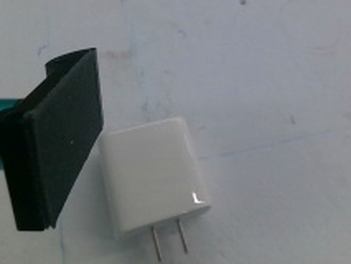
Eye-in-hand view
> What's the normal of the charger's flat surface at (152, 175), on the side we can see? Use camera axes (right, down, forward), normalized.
(0.05, -0.41, -0.91)
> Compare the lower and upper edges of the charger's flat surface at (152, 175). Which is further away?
The upper edge.
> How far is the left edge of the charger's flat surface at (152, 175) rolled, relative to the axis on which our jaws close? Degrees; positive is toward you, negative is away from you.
6
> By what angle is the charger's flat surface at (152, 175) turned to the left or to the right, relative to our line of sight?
0°.
